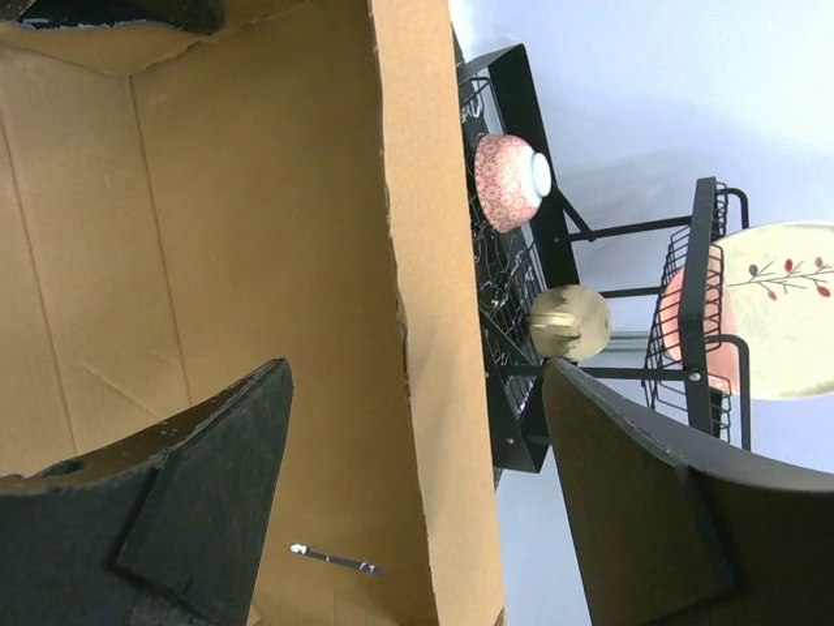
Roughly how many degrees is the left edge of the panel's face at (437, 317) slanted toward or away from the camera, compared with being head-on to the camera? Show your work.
Normal (right, down, forward): (0.82, 0.00, -0.57)
Result: 57° toward

